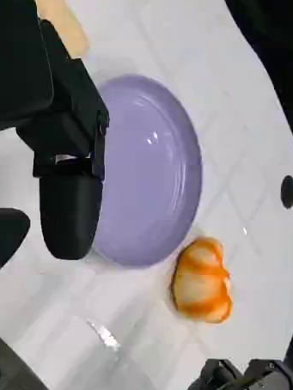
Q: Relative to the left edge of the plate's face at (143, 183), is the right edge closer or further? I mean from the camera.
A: further
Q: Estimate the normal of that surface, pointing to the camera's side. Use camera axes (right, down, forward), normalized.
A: (0.71, 0.01, -0.70)
